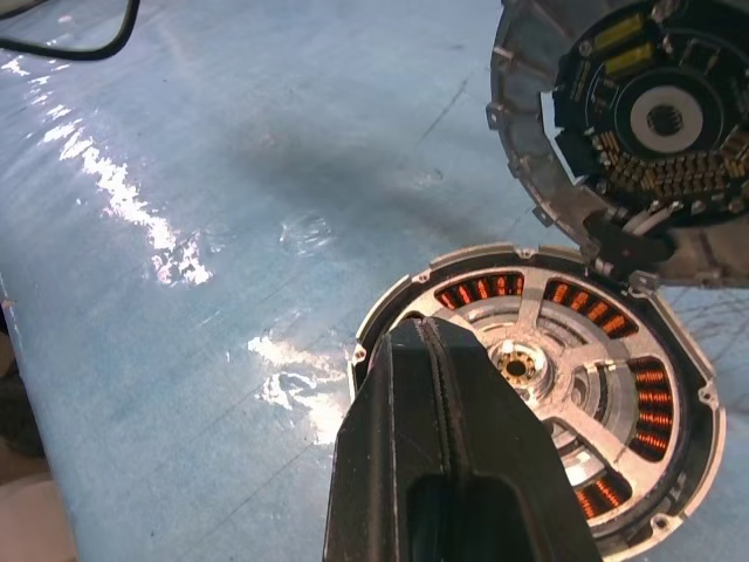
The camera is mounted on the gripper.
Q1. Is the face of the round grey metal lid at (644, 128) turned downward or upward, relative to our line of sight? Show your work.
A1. Normal (right, down, forward): x=-0.70, y=0.61, z=-0.38
Result: downward

